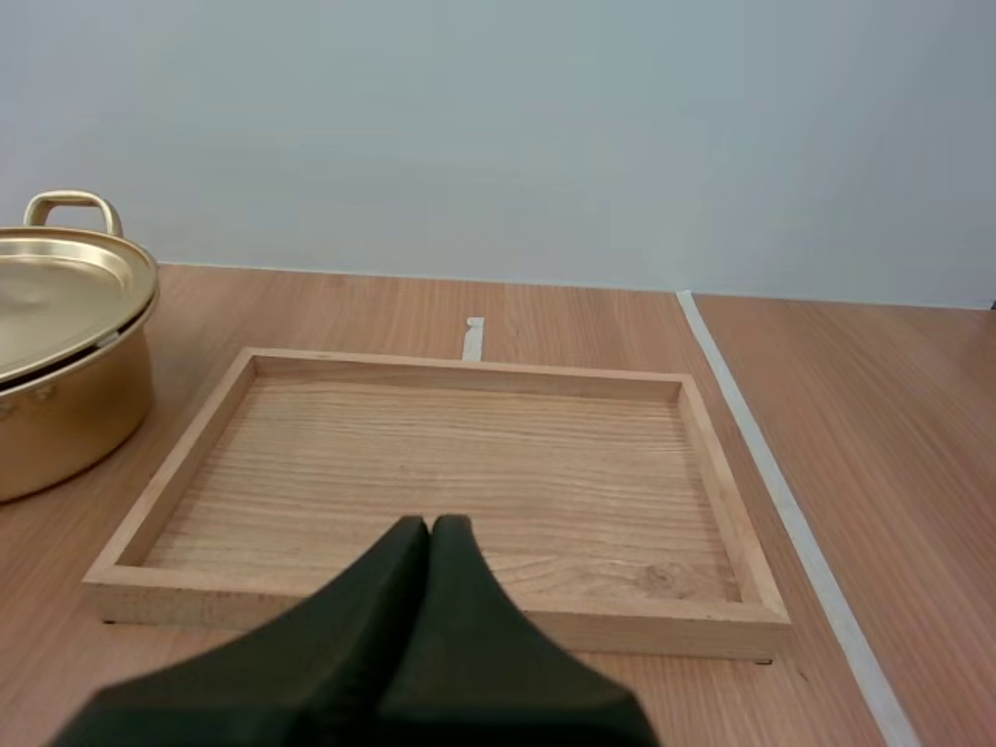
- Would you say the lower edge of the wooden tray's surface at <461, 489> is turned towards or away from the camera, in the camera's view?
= towards
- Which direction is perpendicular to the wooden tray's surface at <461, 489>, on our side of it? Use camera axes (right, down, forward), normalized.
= (0.05, -0.81, -0.58)
